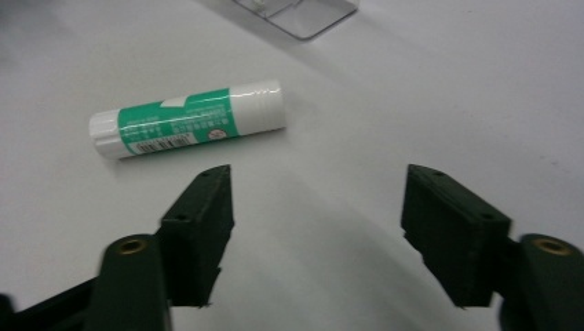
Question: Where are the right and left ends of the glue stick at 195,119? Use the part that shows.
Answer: 283,101 and 91,141

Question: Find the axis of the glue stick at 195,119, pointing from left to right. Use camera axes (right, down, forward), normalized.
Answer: (0.98, -0.21, 0.03)

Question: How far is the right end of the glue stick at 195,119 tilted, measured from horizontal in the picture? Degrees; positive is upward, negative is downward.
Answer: 12

